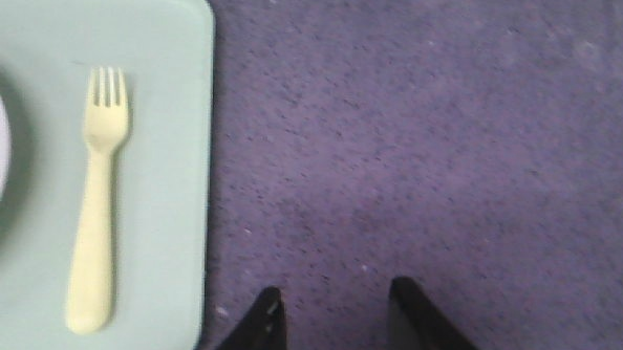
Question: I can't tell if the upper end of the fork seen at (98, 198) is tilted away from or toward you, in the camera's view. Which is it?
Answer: Away.

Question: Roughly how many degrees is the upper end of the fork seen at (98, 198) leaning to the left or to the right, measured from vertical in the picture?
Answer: 6° right.

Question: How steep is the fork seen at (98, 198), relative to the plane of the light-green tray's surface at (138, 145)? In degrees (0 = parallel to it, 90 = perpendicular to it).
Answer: 1°.

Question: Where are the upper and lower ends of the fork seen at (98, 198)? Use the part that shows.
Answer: (111, 67) and (84, 333)

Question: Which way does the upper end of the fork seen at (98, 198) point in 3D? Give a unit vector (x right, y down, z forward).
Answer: [-0.06, -0.92, 0.39]

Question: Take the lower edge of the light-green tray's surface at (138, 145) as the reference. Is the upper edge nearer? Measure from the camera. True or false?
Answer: False.

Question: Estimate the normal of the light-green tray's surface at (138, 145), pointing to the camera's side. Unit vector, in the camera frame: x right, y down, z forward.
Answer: [0.14, -0.38, -0.91]

